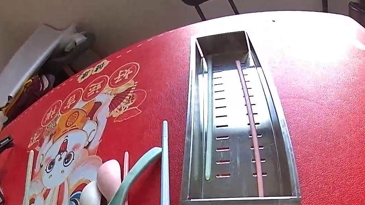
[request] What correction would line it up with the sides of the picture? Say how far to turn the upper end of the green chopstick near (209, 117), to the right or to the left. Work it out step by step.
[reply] Ends: upper (209, 55); lower (207, 180)
Result: Turn it left by 1°.
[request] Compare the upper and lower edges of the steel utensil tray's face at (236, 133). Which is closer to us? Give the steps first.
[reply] Normal (right, down, forward): (-0.31, -0.70, -0.65)
Result: Lower.
